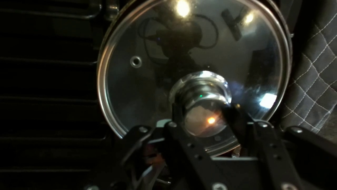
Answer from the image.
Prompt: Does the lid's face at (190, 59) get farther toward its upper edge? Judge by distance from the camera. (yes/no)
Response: no

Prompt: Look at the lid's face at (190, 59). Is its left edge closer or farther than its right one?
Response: closer

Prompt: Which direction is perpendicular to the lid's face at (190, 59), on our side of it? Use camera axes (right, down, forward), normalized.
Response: x=0.09, y=0.47, z=-0.88

